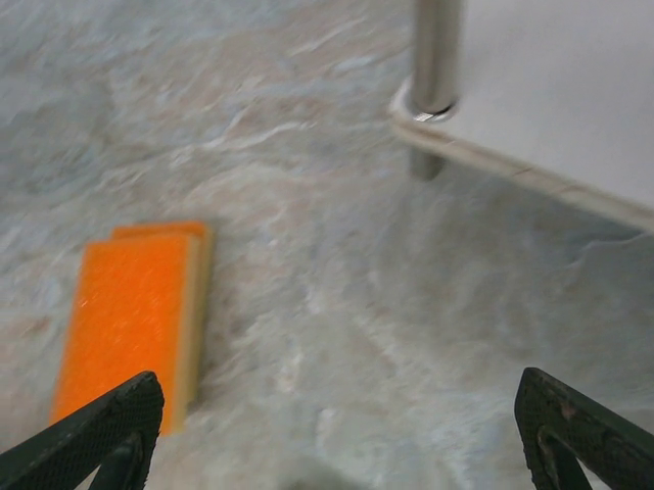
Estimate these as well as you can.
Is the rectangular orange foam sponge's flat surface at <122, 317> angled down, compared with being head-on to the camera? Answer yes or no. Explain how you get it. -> Normal (right, down, forward): x=-0.17, y=-0.39, z=-0.90
Result: no
